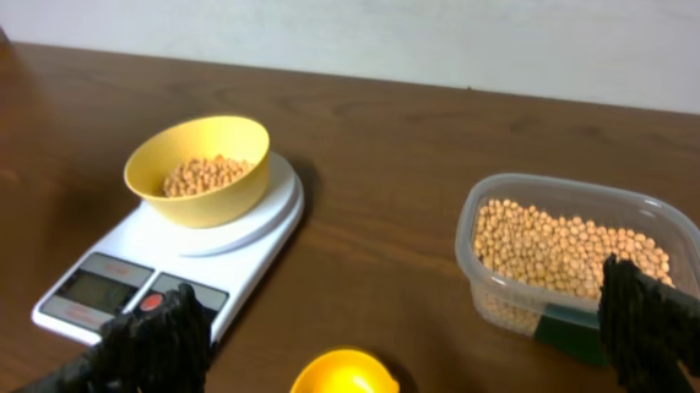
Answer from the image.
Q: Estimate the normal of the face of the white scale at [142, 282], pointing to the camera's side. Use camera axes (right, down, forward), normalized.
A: [-0.13, -0.67, -0.73]
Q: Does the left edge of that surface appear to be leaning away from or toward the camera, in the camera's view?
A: away
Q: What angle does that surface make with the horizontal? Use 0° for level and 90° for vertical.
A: 7°
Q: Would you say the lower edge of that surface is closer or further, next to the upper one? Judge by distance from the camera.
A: closer
